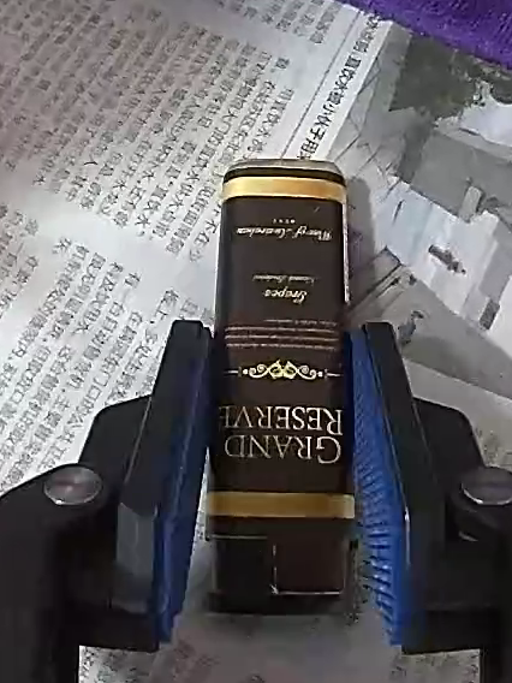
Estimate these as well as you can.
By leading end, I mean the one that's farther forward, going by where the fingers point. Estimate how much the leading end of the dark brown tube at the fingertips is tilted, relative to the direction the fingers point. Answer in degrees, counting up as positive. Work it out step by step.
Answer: Ends: upper (279, 160); lower (278, 612)
Axis, lower to upper (right, down, forward): (0.01, -0.97, 0.26)
Fingers: (0.03, -0.49, 0.87)
Result: 46
